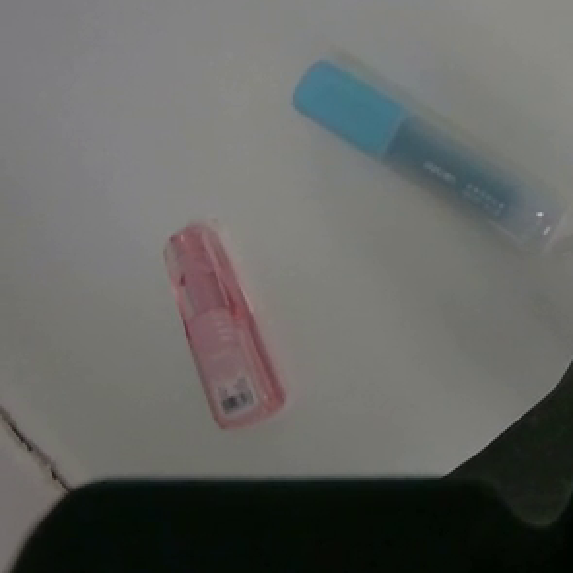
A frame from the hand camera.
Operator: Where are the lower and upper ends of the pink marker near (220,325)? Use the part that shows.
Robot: (256,421) and (182,227)
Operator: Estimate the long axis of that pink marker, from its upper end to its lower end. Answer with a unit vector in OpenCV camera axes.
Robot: (0.34, 0.90, -0.27)
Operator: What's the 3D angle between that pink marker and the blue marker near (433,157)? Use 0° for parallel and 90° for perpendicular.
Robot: 34°
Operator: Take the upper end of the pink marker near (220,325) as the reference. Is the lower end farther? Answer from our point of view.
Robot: no
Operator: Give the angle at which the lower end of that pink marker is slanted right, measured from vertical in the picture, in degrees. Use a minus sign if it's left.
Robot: 21
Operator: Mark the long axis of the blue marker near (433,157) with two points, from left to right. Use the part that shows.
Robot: (302,77) and (554,230)
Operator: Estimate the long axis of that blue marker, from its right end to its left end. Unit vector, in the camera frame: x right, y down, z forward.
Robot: (-0.80, -0.53, 0.29)
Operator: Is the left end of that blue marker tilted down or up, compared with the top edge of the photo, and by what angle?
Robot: 31° up
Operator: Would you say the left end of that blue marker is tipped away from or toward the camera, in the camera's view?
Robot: away
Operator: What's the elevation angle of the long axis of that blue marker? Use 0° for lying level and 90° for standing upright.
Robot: 6°
